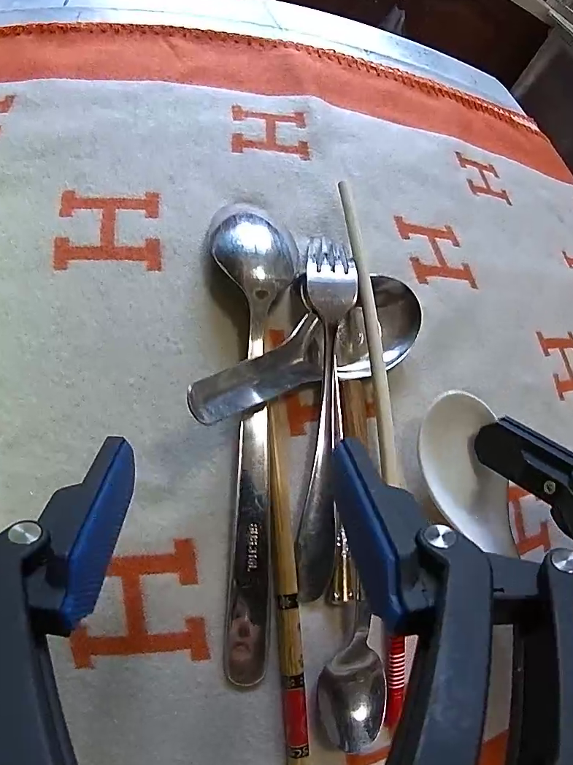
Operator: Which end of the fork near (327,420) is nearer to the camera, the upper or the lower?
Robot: lower
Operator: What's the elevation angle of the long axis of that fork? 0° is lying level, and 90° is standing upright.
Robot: 6 degrees
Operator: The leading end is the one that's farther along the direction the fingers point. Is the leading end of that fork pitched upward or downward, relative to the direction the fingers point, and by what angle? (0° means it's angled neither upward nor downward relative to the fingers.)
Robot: up by 53 degrees
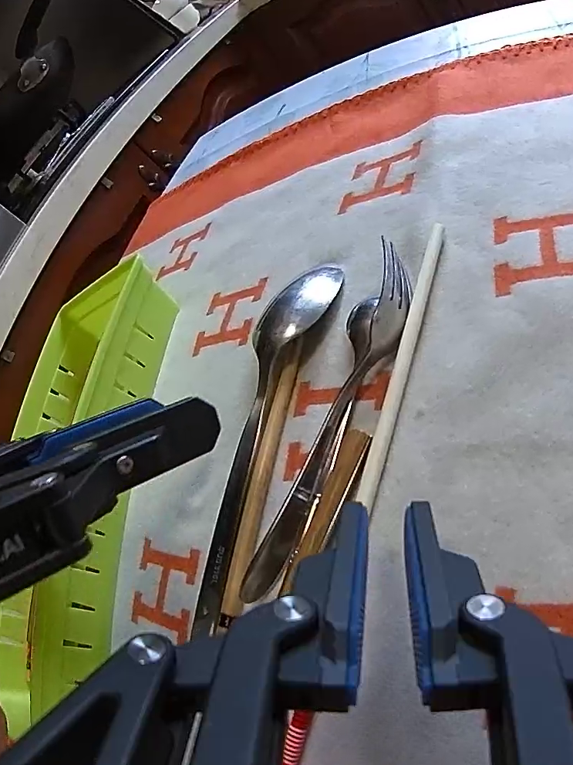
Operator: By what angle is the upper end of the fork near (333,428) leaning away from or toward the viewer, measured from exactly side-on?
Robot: away by 12 degrees
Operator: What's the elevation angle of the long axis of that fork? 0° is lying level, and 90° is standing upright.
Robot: 1 degree
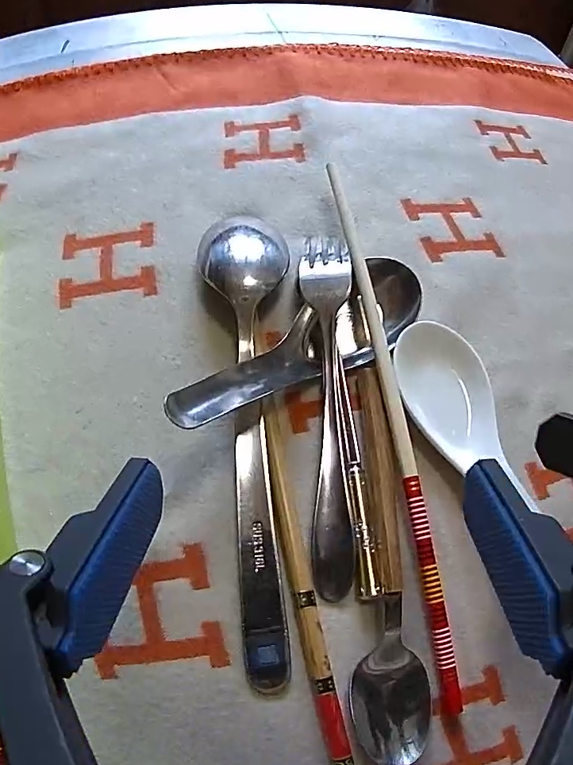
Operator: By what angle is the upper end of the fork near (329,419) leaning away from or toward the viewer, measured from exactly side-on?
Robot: away by 18 degrees
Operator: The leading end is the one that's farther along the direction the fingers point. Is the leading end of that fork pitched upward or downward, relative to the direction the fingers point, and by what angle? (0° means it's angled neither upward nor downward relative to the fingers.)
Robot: up by 50 degrees
